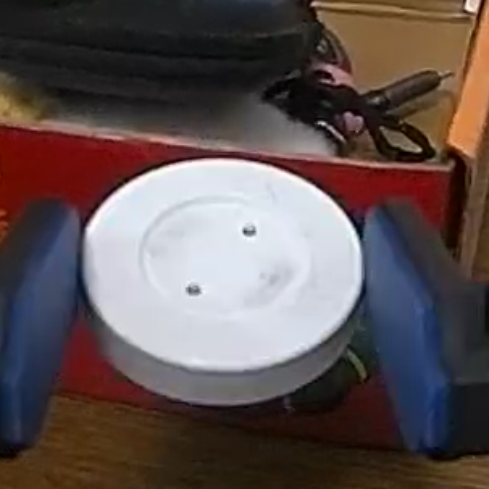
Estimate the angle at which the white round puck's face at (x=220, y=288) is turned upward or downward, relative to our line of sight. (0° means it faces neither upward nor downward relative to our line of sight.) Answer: 38 degrees up
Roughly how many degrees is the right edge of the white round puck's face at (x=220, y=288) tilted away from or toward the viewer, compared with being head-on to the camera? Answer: 0 degrees
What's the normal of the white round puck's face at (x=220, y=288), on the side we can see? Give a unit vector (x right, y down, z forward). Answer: x=0.01, y=-0.65, z=-0.76
